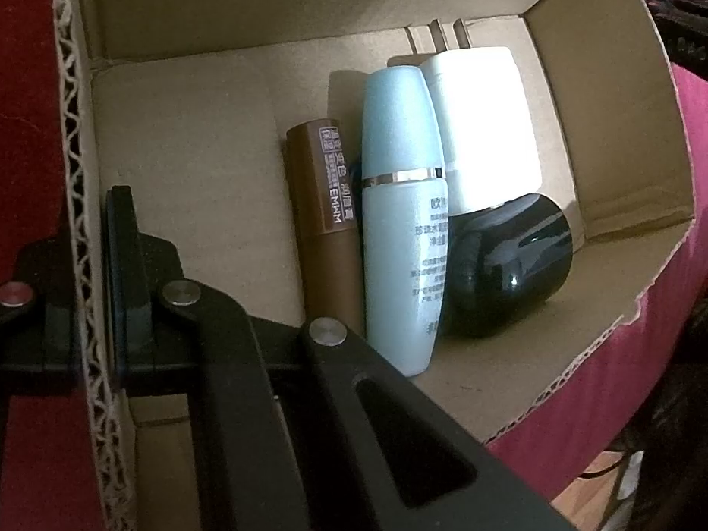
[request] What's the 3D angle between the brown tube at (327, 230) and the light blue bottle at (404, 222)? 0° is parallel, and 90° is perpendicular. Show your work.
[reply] Ends: upper (306, 122); lower (339, 339)
Axis, lower to upper (right, down, forward): x=-0.17, y=-0.98, z=-0.14
Other ends: upper (392, 66); lower (394, 376)
Other axis, lower to upper: x=-0.02, y=-0.99, z=-0.11
Result: 9 degrees.
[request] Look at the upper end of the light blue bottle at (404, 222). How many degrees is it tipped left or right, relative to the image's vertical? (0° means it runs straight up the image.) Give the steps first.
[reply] Ends: upper (392, 66); lower (394, 376)
Result: 0 degrees.
